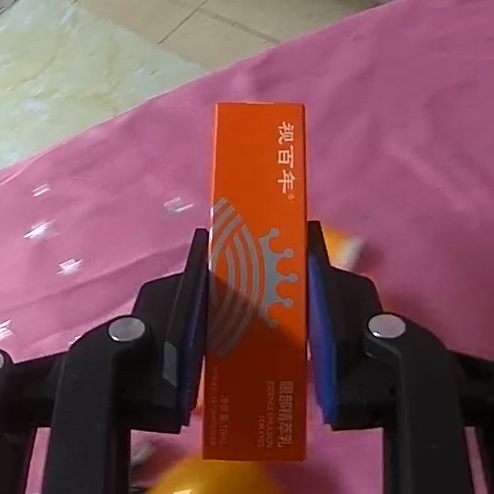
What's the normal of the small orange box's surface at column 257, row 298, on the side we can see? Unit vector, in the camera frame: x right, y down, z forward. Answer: [-0.06, -0.14, -0.99]
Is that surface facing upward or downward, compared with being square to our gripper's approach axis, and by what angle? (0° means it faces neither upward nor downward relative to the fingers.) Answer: Up by 38 deg
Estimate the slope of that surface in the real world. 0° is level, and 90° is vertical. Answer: 14 deg
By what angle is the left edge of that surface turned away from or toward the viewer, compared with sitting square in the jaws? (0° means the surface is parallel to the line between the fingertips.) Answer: Away by 3 deg
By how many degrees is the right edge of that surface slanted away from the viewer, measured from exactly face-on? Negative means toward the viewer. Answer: -2
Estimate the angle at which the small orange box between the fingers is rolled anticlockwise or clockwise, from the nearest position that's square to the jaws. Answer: 0 deg
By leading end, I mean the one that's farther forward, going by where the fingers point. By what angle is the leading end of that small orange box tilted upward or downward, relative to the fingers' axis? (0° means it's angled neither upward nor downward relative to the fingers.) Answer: Up by 52 deg
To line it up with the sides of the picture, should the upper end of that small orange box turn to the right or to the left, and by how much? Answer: 0 deg
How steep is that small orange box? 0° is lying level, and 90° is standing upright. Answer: 13 deg
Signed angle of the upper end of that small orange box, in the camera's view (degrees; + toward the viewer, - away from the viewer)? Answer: -4
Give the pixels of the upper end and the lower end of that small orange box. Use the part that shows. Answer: column 257, row 103 and column 256, row 460
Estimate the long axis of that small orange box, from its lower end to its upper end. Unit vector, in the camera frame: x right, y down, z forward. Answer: [0.01, -0.99, 0.14]
